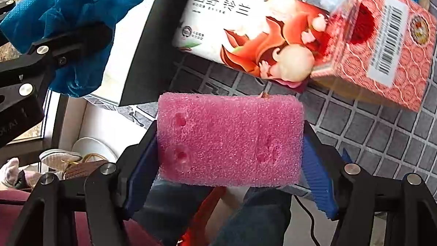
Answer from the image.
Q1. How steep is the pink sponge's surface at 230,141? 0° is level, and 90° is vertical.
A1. 10°.

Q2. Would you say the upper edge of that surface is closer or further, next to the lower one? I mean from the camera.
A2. Closer.

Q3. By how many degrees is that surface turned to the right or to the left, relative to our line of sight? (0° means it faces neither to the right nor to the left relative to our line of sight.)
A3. 0°.

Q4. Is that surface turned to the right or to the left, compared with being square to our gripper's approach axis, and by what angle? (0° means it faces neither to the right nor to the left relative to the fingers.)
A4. 0°.

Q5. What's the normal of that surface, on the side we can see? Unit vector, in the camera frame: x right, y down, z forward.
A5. x=-0.05, y=0.08, z=-1.00

